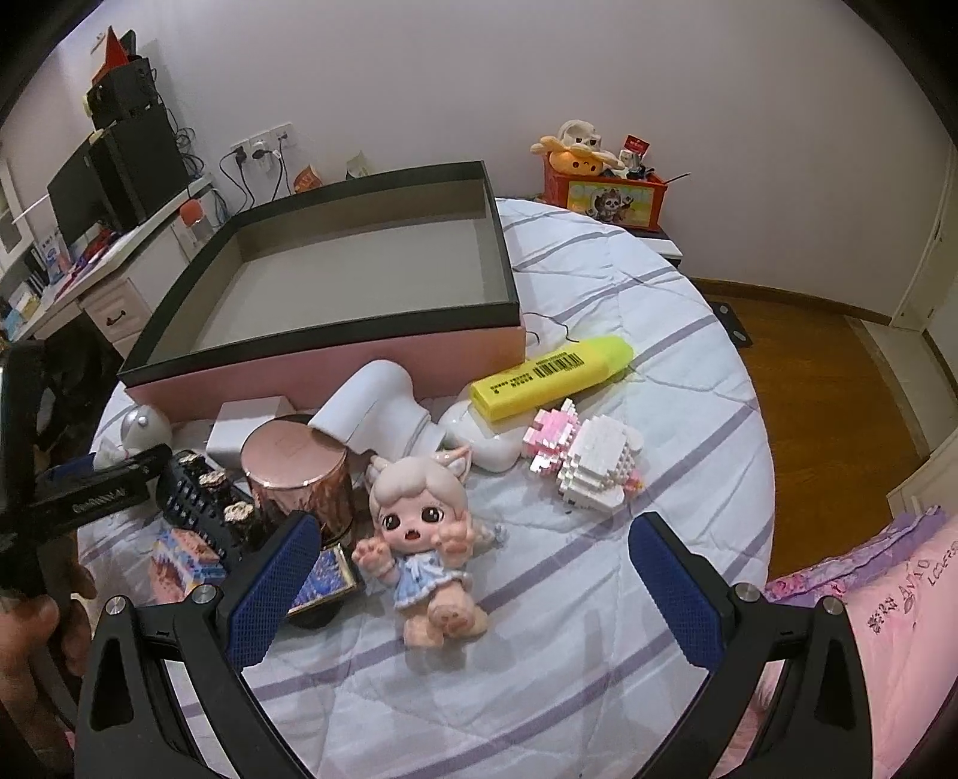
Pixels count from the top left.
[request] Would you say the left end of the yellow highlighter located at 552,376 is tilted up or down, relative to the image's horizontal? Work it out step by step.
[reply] Ends: left 473,408; right 630,344
Result: down
